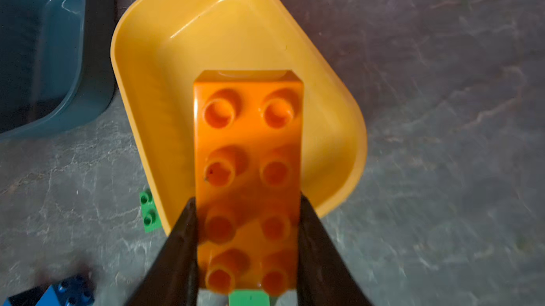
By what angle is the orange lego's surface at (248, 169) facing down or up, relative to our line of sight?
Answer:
Down by 25 degrees
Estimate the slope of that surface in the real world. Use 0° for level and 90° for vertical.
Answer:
30 degrees
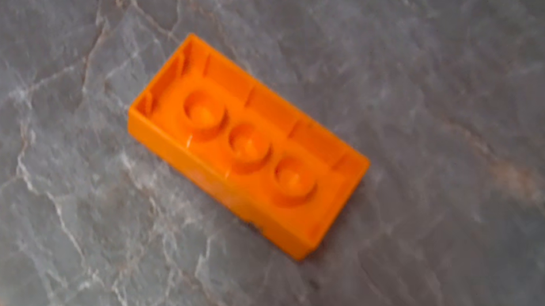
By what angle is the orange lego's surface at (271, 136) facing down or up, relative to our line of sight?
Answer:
Up by 34 degrees
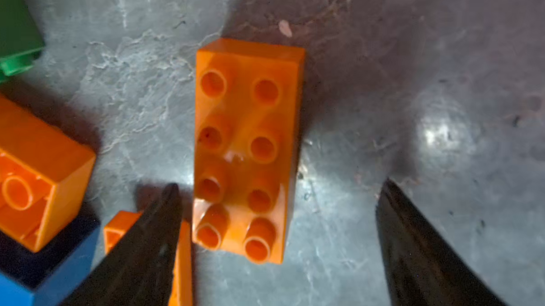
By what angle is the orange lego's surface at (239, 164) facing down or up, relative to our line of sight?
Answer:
Down by 27 degrees
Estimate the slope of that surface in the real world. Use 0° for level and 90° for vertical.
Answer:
6 degrees
